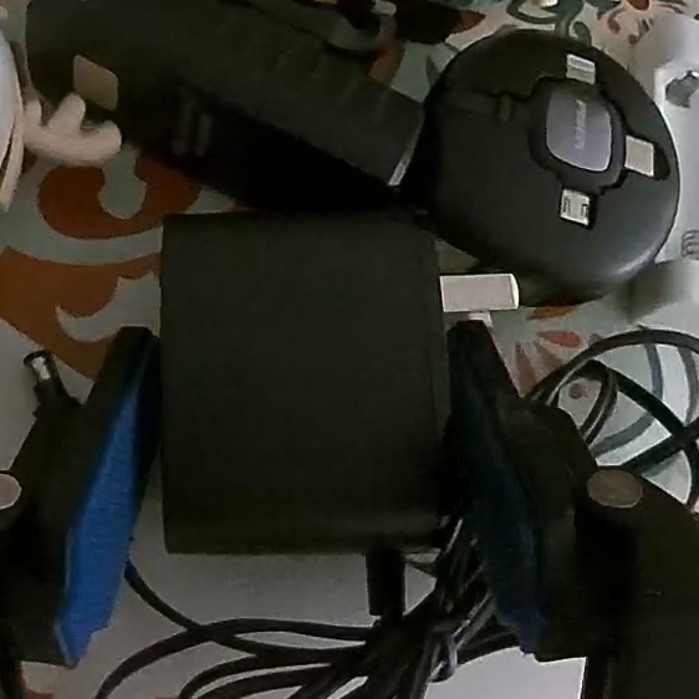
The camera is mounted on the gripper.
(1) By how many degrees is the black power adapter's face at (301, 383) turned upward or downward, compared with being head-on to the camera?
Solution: up by 8 deg
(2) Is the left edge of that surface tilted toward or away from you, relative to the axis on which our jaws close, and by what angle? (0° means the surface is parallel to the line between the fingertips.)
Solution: away by 1 deg
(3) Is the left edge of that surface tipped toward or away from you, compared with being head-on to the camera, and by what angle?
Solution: 0 deg
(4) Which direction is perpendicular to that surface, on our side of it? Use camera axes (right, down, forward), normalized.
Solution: (0.05, -0.18, -0.98)
